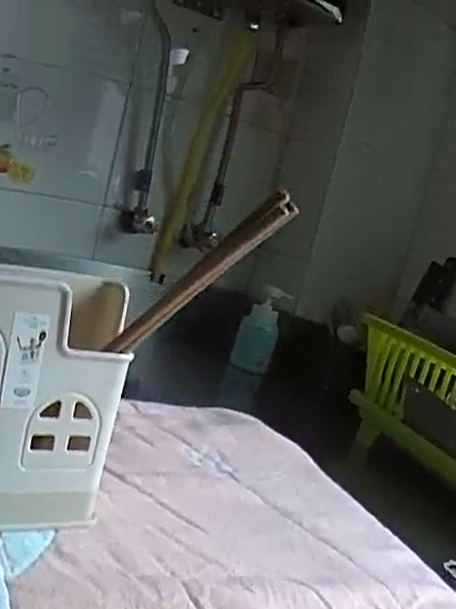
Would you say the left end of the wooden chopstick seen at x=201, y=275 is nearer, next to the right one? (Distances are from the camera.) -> no
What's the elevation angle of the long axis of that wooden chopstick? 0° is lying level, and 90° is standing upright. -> 58°
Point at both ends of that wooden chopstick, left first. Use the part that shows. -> x=112, y=357 and x=293, y=199
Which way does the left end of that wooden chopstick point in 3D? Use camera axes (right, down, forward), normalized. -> x=-0.73, y=0.66, z=0.17
